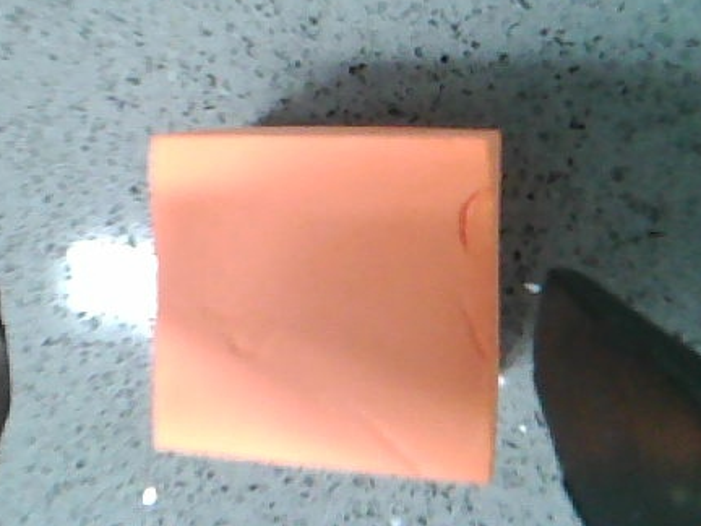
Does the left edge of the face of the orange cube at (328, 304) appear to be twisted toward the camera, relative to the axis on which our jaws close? no
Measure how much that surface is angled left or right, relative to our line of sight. left by 11 deg
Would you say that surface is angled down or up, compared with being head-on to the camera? down
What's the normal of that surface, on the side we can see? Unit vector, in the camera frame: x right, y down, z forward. x=-0.16, y=0.17, z=-0.97
